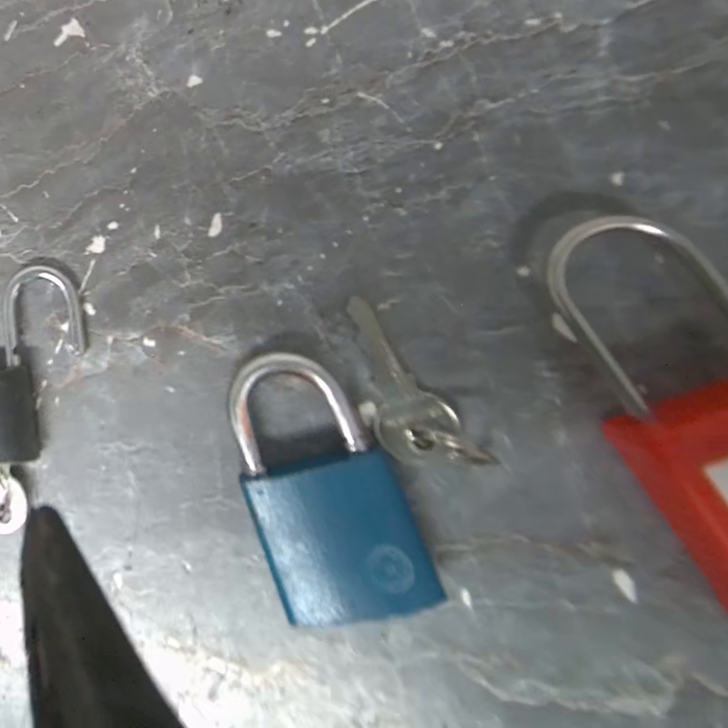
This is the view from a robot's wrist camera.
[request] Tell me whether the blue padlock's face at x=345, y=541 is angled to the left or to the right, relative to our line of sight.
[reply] Right
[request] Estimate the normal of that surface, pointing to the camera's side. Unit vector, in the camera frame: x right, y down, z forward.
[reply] (0.21, 0.05, -0.98)
